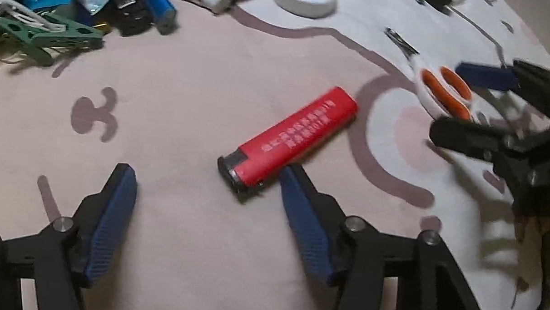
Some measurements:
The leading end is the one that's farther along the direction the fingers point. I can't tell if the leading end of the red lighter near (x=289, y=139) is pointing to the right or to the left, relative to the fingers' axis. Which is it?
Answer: Right
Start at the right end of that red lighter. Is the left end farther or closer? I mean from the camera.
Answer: Closer
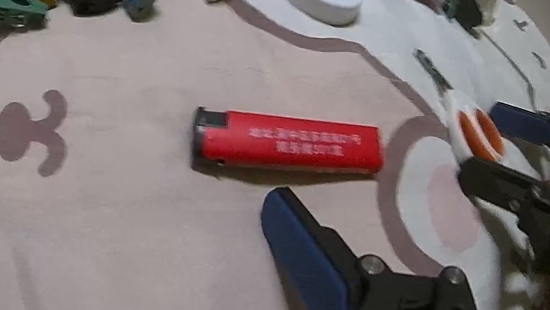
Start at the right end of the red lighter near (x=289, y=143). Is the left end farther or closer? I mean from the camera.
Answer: Closer
